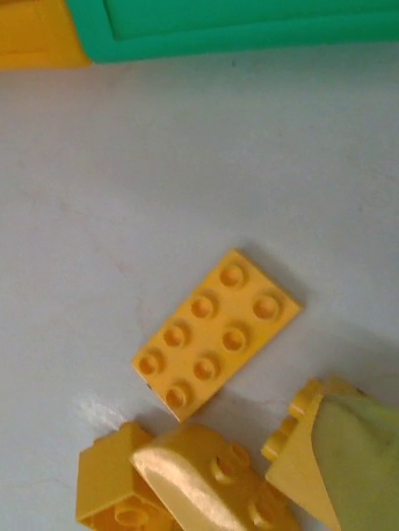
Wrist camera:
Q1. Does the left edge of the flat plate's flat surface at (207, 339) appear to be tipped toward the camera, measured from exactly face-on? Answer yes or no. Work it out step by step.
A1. Normal (right, down, forward): x=-0.36, y=-0.04, z=-0.93
Result: no

